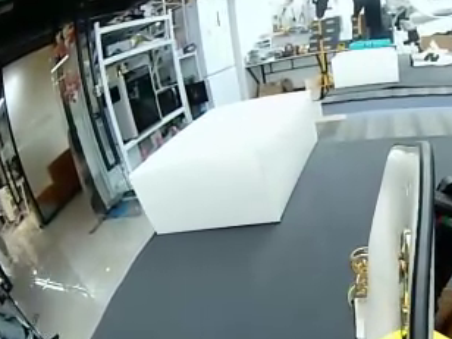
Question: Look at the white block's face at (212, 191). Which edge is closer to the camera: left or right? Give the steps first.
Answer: Normal (right, down, forward): (-0.41, 0.41, -0.81)
Result: The right edge

